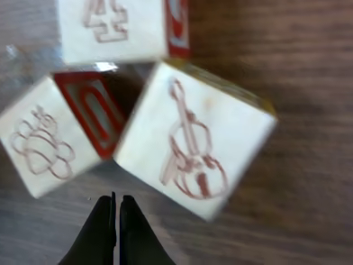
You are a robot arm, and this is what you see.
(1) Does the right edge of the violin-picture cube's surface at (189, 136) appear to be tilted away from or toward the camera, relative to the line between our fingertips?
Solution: toward
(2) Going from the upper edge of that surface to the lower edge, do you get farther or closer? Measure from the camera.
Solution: farther
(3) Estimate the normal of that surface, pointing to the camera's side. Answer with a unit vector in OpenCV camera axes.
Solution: x=-0.23, y=0.23, z=-0.95
